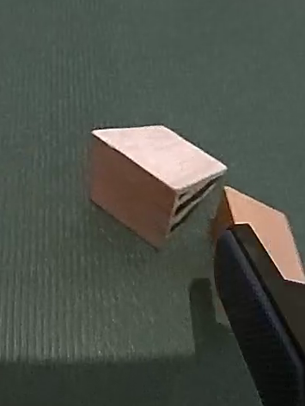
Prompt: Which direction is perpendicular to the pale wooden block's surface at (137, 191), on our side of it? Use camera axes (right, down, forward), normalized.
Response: (-0.58, 0.67, -0.46)

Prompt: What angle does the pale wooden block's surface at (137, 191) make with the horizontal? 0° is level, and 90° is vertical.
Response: 89 deg.

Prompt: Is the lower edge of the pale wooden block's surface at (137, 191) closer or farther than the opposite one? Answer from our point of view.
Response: Farther.

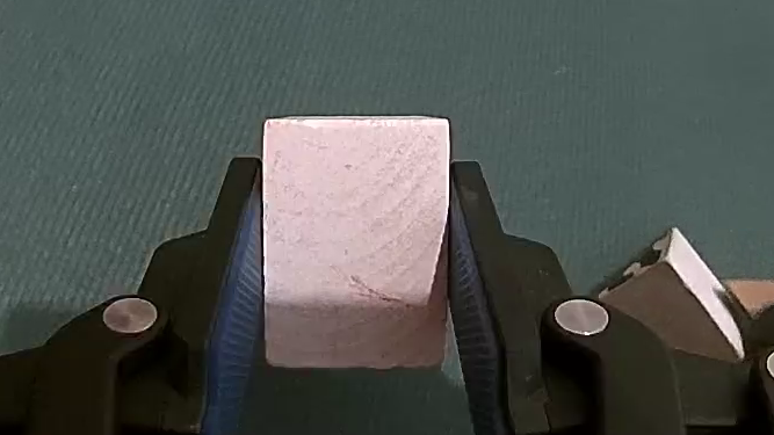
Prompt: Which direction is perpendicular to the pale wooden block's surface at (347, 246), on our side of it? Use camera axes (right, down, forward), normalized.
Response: (-0.02, 0.20, -0.98)

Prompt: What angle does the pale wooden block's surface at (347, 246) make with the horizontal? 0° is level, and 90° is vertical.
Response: 36 deg.

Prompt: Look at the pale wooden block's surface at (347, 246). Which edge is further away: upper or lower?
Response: The lower edge.

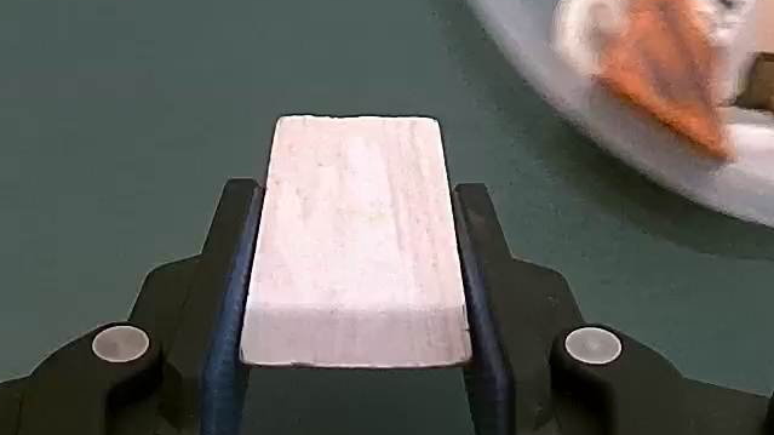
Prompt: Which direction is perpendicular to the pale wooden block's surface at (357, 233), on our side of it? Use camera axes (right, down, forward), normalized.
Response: (-0.01, -0.71, -0.71)

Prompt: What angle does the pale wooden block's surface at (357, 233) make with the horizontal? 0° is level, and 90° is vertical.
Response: 23 deg.

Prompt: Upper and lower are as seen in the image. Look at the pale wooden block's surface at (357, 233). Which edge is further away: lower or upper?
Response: The upper edge.

